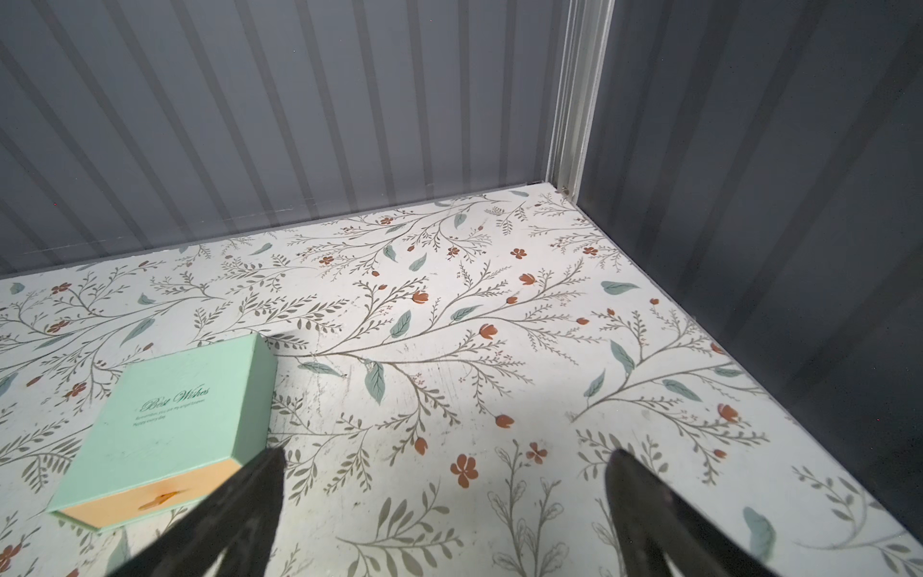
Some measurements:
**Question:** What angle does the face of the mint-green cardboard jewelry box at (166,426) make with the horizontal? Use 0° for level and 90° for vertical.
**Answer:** 1 deg

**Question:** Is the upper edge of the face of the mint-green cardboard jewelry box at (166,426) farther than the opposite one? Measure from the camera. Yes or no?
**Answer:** Yes

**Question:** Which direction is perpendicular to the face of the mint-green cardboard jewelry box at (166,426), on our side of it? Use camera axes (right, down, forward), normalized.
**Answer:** [-0.04, -0.75, -0.66]

